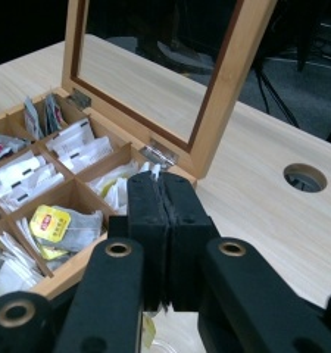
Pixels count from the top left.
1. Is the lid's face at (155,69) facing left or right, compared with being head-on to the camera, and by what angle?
41 degrees left.
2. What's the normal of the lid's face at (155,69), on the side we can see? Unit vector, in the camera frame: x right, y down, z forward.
(-0.64, 0.25, -0.73)
